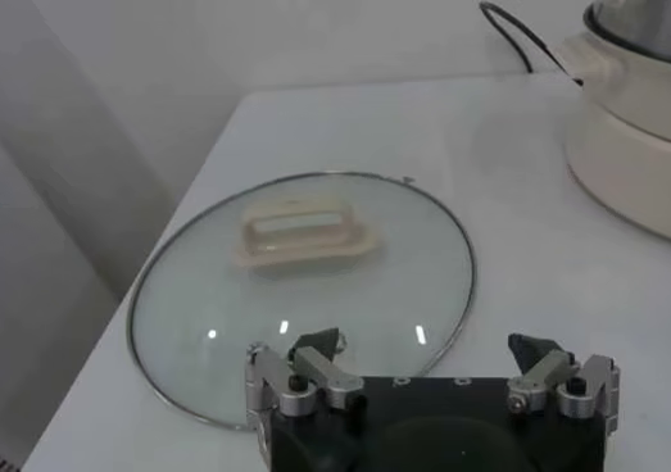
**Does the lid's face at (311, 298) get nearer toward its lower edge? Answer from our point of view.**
yes

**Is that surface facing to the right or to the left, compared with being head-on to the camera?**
to the left

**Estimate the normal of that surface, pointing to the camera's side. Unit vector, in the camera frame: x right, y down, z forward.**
x=-0.15, y=-0.73, z=-0.66

